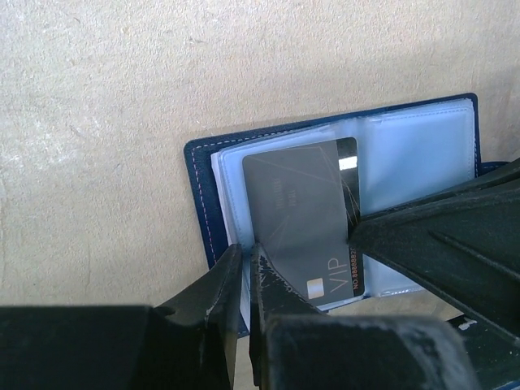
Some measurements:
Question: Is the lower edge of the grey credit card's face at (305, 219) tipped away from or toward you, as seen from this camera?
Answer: away

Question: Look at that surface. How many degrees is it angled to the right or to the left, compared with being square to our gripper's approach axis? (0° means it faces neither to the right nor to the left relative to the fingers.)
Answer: right by 13°

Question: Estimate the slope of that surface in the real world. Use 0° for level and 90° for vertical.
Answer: 3°

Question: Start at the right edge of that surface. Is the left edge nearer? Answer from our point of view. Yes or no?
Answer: yes

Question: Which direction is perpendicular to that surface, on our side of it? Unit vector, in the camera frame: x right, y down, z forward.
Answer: [0.19, 0.20, -0.96]

